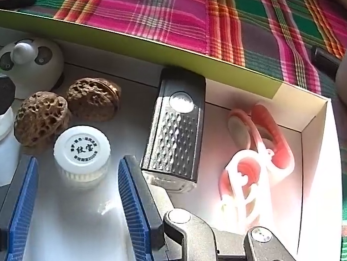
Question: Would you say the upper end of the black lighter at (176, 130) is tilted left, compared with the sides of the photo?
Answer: No

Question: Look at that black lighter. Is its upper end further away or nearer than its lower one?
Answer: Further away

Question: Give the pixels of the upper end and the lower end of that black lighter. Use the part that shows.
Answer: (185, 68) and (165, 191)

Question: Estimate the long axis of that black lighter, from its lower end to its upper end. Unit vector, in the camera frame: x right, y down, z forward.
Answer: [0.14, -0.83, 0.55]

